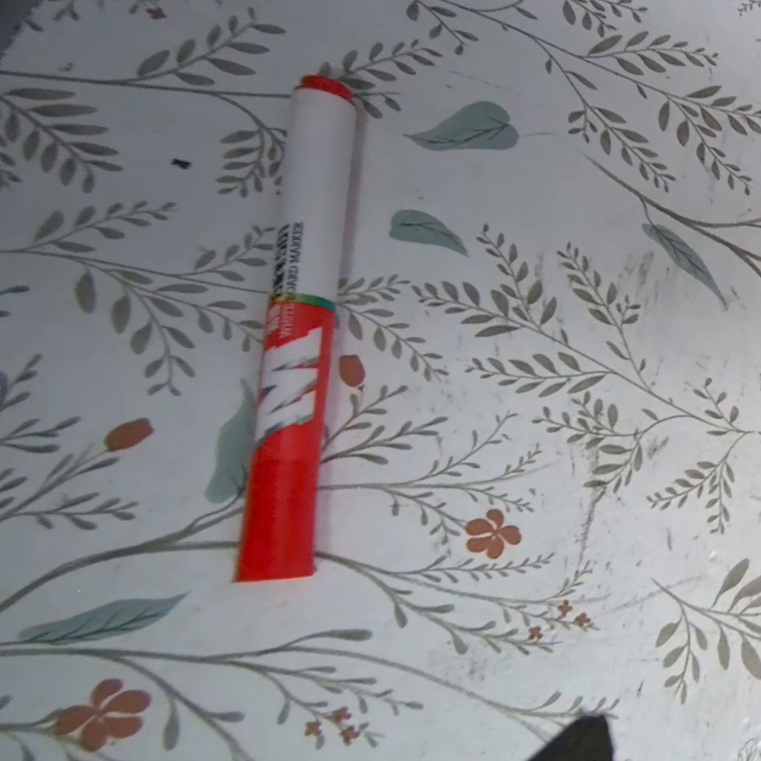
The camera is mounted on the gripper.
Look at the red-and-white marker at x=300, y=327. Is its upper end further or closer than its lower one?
Further
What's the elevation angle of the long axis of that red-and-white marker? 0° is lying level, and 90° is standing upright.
0°
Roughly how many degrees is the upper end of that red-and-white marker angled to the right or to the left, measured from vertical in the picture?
7° right
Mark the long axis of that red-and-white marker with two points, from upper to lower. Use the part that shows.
x=329, y=78 and x=271, y=579
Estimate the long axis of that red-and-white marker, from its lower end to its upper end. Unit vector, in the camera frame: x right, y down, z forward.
x=0.07, y=-0.98, z=0.20
